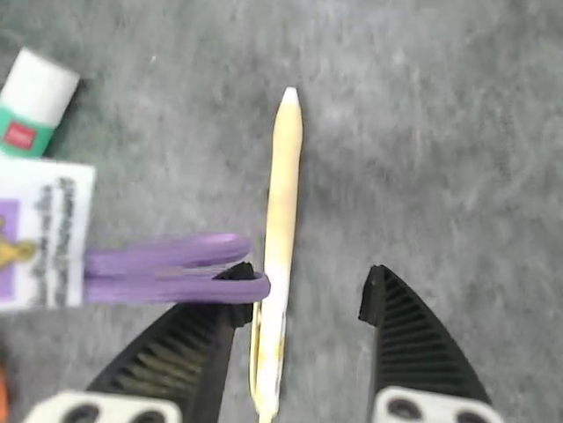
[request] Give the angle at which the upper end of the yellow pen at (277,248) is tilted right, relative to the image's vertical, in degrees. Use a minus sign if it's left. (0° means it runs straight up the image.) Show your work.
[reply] Ends: upper (292,87); lower (261,422)
Result: 5
